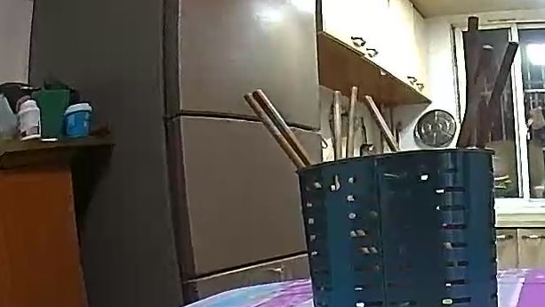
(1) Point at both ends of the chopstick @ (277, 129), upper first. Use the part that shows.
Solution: (247, 92) and (307, 167)
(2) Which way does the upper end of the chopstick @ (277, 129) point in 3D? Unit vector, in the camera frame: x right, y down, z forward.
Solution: (-0.59, -0.78, 0.19)
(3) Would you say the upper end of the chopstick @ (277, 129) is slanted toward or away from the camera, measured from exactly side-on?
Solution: away
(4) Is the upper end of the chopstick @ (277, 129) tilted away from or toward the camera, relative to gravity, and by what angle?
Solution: 5 degrees away
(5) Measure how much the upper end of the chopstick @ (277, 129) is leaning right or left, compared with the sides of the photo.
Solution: 38 degrees left
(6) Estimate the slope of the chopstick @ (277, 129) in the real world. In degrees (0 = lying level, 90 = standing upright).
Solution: 60 degrees
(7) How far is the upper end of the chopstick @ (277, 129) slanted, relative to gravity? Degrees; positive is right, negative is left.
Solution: -30
